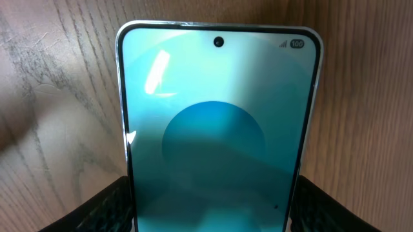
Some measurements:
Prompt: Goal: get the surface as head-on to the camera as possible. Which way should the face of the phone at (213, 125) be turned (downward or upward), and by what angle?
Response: Turn it upward by 19°

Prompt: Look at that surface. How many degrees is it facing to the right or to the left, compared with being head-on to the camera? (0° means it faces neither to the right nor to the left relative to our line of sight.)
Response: 0°

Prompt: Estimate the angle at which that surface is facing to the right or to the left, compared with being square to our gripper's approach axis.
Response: To the left by 1°

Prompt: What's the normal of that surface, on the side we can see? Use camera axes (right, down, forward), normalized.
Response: x=-0.02, y=0.29, z=-0.96

